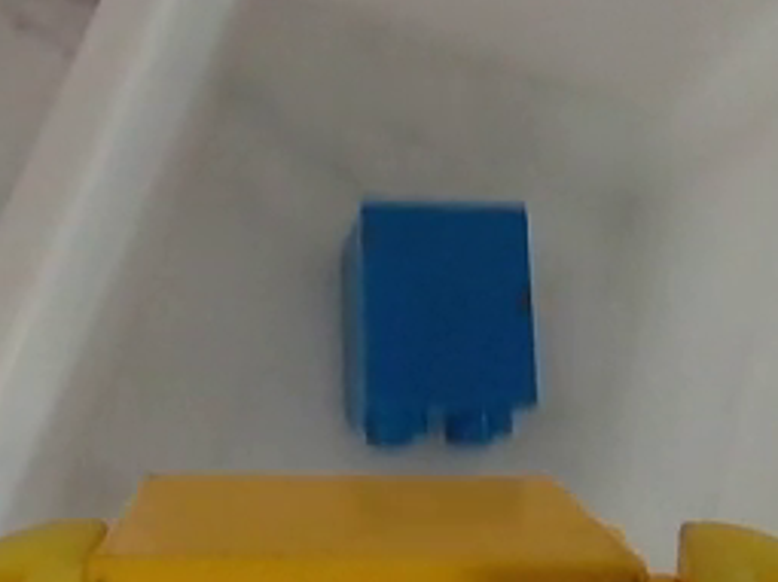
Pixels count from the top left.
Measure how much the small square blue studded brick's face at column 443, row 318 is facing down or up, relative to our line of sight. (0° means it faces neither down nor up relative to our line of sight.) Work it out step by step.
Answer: Normal (right, down, forward): [0.15, -0.22, -0.96]
Result: Up by 12 deg.
